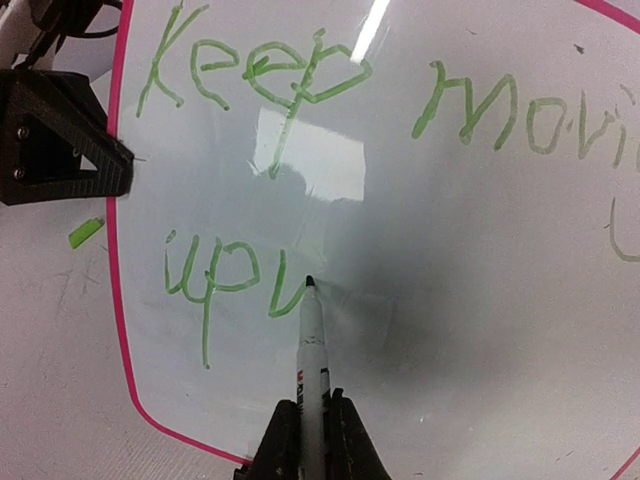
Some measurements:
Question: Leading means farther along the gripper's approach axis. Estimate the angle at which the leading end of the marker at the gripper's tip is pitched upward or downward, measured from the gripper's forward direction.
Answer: 3° upward

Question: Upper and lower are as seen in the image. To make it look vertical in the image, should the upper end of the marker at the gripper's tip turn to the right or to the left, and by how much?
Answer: Turn it 1° to the right

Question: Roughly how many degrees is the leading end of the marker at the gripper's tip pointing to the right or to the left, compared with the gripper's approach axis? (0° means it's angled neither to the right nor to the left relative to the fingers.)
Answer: 1° to the left

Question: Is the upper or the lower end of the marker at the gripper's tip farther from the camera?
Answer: The upper end

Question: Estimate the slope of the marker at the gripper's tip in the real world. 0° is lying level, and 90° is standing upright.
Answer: 27°

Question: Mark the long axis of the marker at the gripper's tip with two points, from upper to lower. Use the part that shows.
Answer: (310,276) and (314,479)

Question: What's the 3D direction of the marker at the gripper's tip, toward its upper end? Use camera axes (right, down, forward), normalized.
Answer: [-0.04, -0.49, 0.87]

